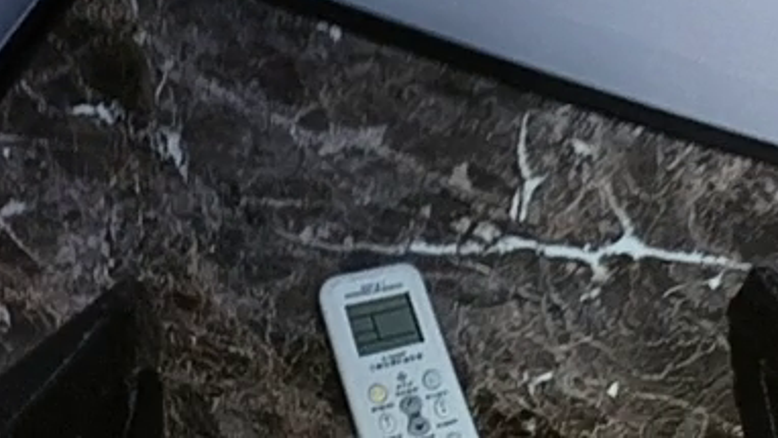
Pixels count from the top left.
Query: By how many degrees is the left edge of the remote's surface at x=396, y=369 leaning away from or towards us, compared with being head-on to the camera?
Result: 10° towards us
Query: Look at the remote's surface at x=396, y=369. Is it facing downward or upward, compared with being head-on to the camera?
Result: upward
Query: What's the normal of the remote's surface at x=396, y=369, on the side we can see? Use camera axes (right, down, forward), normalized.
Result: [0.16, -0.41, -0.90]
